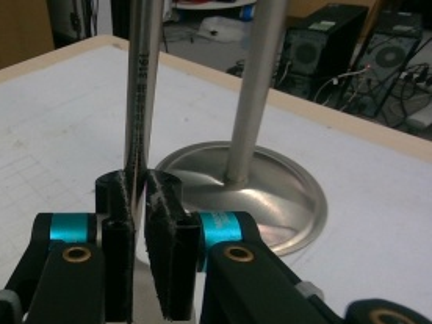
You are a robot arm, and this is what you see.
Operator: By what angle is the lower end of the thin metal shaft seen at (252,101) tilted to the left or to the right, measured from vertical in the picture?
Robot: To the left by 12 degrees
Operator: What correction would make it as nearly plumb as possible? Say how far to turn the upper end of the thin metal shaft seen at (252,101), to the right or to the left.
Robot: 0 degrees
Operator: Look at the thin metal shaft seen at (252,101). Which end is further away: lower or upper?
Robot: The lower end
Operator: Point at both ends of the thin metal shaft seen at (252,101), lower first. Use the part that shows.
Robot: (233,188) and (273,0)
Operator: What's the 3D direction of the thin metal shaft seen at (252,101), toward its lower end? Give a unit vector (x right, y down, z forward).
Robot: [-0.10, 0.77, 0.63]
